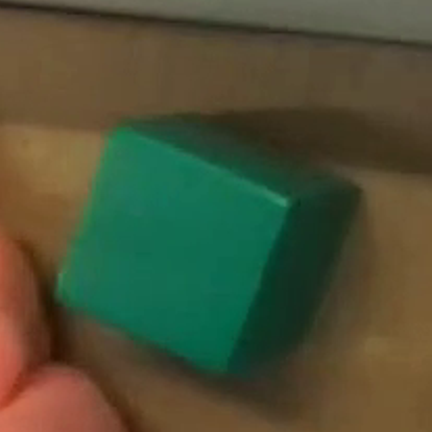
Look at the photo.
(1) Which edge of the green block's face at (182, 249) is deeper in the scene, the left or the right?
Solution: Left
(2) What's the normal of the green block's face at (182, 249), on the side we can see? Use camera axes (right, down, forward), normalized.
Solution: (-0.45, 0.08, -0.89)
